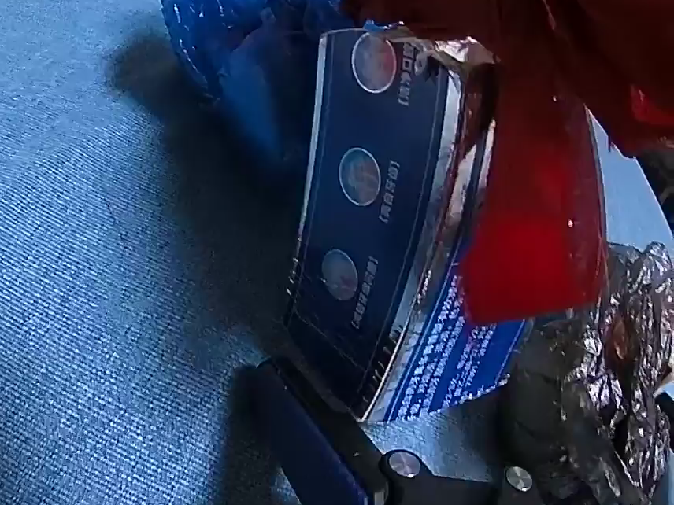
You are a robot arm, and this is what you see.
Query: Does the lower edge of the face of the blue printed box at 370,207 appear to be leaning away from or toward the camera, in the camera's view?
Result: away
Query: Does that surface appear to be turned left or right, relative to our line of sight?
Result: left
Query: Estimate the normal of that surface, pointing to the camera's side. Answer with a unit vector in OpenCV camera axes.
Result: [-0.71, 0.24, -0.67]
